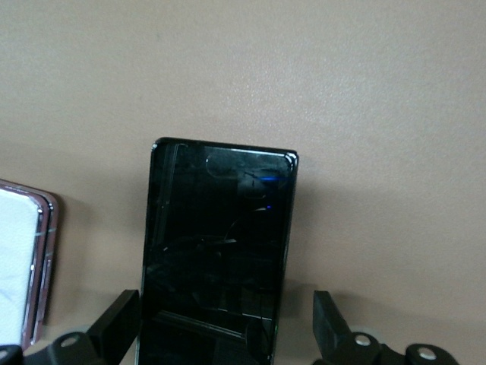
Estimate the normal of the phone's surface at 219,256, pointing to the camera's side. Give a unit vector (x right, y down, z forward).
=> x=-0.13, y=0.09, z=-0.99
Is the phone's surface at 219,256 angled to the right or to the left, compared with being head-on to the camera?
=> Left
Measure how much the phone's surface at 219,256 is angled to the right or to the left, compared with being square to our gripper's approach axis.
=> 7 degrees left
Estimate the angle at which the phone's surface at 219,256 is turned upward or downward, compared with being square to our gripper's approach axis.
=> 1 degree down
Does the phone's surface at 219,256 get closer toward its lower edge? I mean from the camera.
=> Nope
